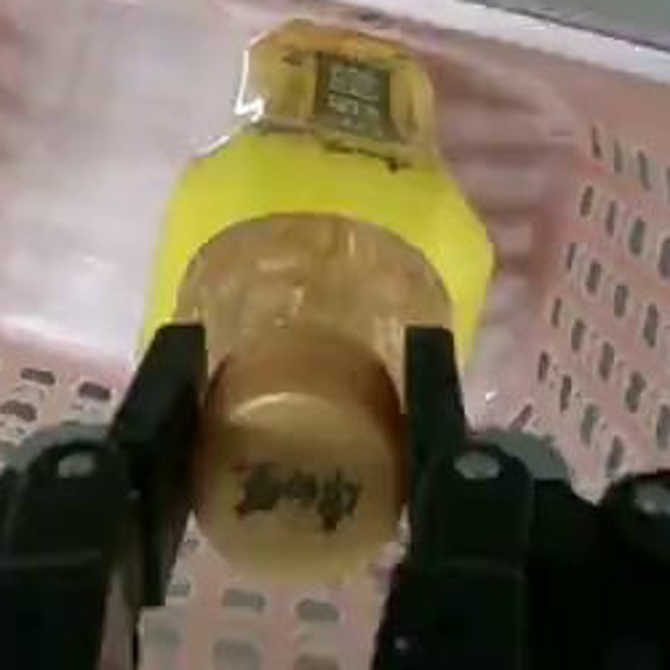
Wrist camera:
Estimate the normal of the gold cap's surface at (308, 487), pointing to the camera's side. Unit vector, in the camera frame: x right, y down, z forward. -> [0.06, 0.41, -0.91]
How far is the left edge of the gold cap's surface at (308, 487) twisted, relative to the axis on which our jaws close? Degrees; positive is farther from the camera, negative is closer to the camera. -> -6
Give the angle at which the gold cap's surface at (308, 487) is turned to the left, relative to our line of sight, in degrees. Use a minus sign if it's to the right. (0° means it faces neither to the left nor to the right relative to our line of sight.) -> -3
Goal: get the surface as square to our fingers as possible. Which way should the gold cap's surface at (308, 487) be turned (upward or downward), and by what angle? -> turn it 1° upward
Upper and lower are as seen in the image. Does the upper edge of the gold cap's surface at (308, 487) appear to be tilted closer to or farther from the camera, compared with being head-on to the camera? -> closer to the camera
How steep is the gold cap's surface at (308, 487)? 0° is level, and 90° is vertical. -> 4°
